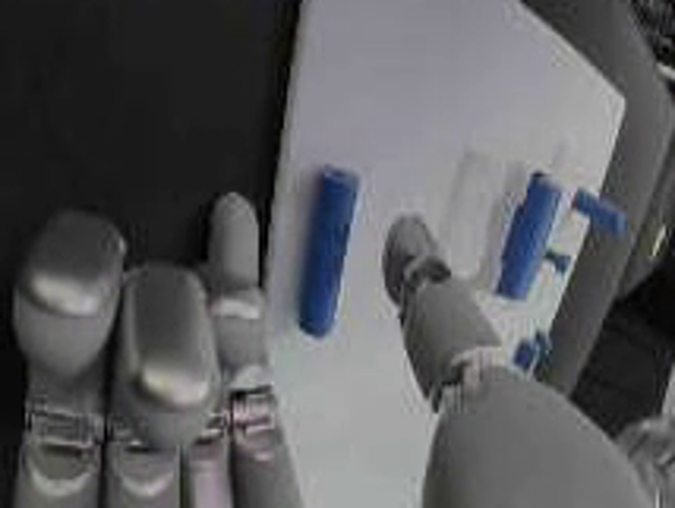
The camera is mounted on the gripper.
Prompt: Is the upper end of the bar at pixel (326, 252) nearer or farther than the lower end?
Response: nearer

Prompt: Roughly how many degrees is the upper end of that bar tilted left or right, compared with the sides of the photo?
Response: right by 9°

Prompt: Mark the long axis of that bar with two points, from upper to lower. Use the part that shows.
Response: (340, 168) and (313, 335)

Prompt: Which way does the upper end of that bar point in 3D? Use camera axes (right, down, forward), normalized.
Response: [0.20, -0.90, -0.38]

